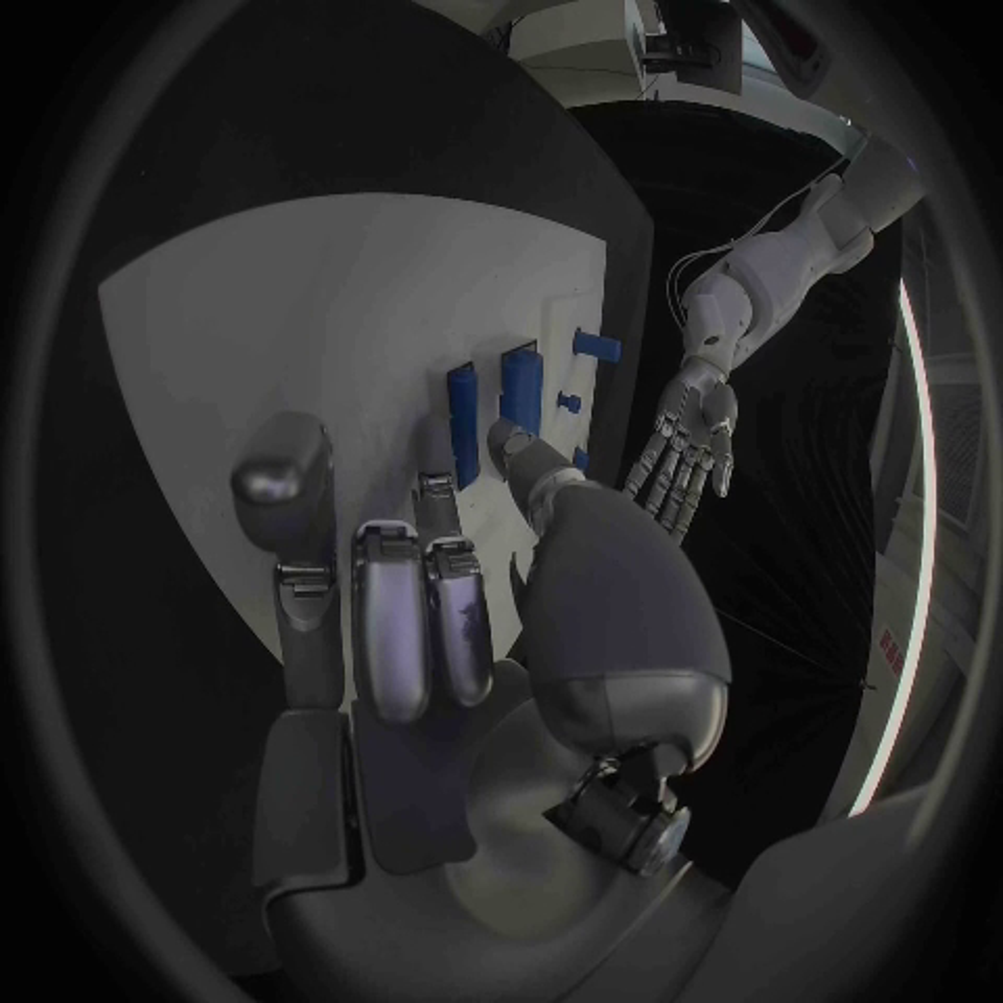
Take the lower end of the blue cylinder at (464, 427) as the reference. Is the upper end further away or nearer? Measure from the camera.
Nearer.
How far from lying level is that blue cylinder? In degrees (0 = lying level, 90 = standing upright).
1°.
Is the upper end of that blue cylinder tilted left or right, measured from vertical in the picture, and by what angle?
Left by 4°.
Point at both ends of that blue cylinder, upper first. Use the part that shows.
(460, 365) and (468, 489)
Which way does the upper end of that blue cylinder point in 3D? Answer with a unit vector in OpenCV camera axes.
(-0.01, -0.82, -0.57)
